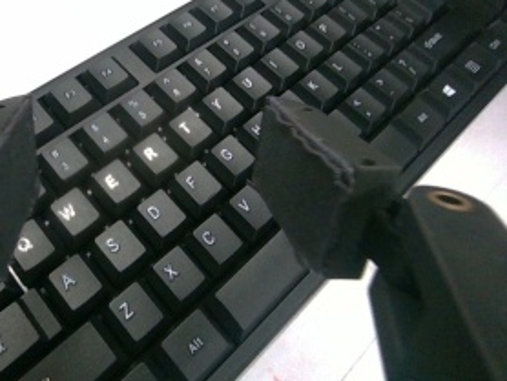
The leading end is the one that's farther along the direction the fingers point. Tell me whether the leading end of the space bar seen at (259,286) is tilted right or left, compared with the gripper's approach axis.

right

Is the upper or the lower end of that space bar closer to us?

lower

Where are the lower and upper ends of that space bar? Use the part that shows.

(220,327) and (297,245)

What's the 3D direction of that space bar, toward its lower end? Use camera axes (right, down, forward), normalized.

x=-0.60, y=0.58, z=-0.55

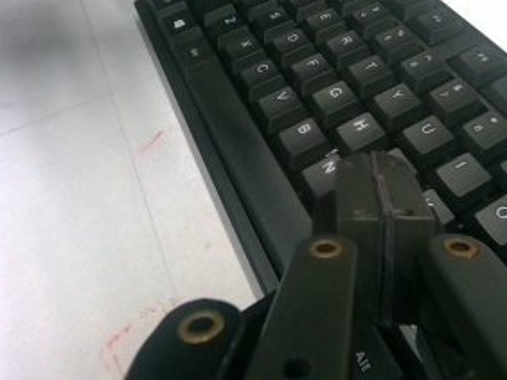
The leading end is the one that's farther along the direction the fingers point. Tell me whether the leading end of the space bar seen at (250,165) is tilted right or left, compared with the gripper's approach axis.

left

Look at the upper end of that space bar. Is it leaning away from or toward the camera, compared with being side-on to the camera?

away

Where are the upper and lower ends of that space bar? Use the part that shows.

(198,64) and (301,261)

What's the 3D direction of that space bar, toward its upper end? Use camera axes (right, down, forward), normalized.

x=-0.38, y=-0.75, z=0.54

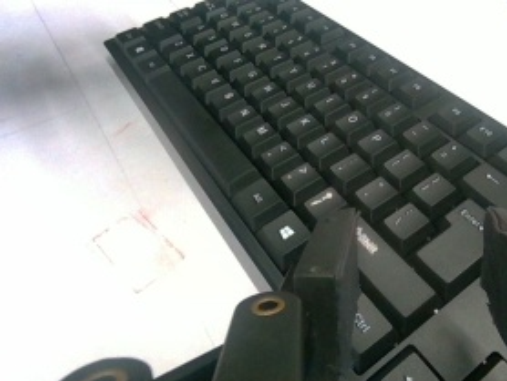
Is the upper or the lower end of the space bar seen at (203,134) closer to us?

lower

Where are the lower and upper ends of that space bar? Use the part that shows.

(246,186) and (155,76)

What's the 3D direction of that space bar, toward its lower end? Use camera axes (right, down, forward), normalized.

x=0.43, y=0.54, z=-0.72

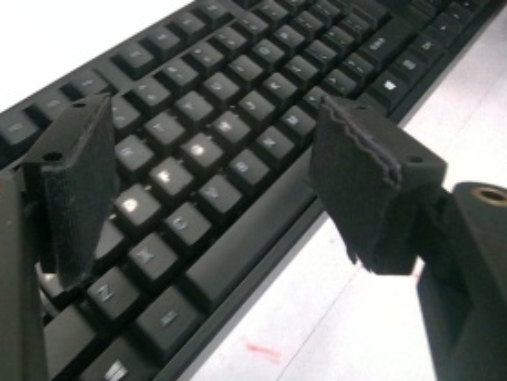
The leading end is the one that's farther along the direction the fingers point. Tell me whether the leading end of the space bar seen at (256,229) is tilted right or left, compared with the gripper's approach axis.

right

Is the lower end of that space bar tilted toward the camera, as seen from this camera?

yes

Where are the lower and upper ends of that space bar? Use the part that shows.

(193,297) and (319,160)

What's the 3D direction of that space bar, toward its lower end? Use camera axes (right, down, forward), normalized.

x=-0.60, y=0.61, z=-0.51

